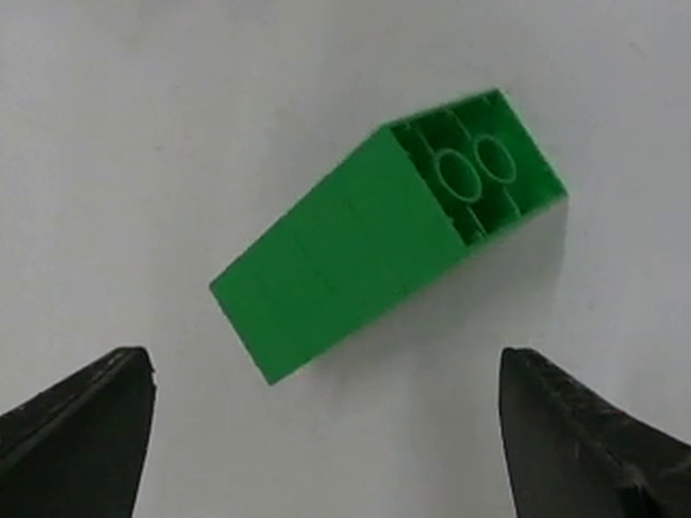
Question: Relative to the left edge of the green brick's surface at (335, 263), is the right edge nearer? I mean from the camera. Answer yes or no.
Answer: yes

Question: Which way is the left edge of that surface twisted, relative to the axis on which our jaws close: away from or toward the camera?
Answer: away

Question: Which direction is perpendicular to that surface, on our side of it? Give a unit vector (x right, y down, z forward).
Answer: [-0.61, 0.33, -0.72]

